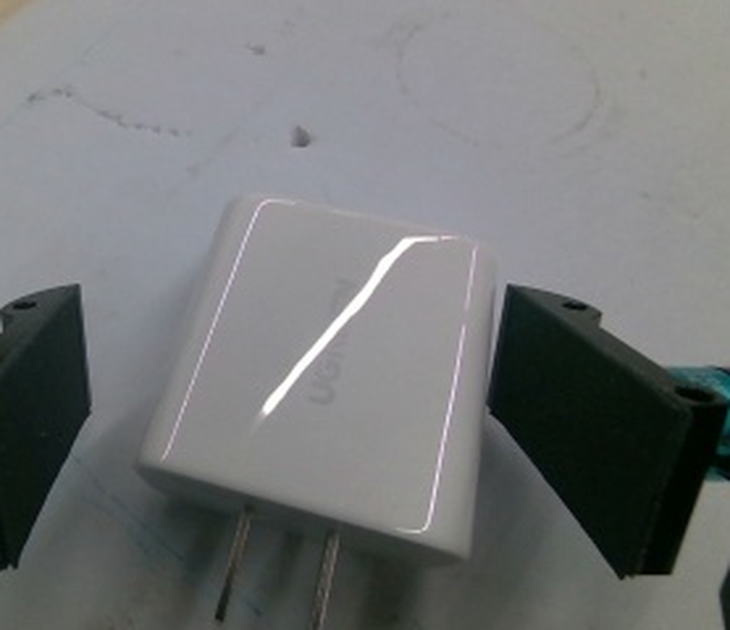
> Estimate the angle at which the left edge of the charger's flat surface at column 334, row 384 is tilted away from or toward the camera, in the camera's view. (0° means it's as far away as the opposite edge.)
Toward the camera by 7 degrees
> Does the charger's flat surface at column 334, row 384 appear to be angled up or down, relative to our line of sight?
Up
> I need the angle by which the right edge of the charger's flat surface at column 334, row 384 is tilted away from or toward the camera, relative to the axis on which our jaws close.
Toward the camera by 2 degrees
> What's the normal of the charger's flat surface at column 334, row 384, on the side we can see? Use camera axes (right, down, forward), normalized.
(0.16, -0.45, -0.88)
